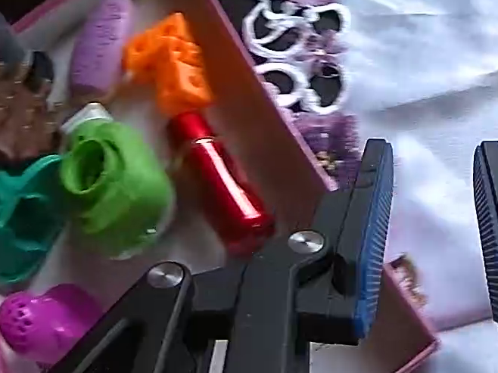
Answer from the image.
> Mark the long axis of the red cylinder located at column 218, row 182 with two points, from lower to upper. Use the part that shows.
column 258, row 248 and column 182, row 113
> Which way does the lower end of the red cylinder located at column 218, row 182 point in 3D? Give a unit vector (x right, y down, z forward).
[0.46, 0.78, -0.42]
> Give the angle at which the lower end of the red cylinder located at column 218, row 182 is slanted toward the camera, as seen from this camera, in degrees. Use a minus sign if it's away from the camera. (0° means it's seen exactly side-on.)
28
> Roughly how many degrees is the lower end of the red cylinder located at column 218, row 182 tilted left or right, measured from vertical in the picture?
Right by 29 deg.
